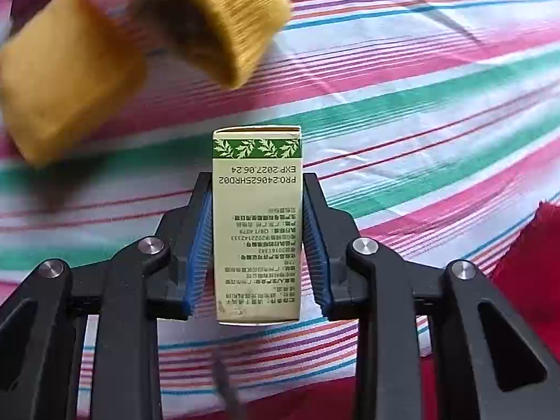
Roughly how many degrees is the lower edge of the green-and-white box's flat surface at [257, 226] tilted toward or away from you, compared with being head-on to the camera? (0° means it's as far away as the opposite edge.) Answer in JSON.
{"direction": "away", "degrees": 11}
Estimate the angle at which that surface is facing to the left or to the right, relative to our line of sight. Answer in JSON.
{"direction": "right", "degrees": 1}
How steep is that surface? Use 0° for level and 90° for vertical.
4°
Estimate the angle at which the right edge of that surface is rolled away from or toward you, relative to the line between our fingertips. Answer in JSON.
{"direction": "away", "degrees": 1}
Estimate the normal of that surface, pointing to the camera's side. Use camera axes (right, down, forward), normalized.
x=0.09, y=0.14, z=-0.99
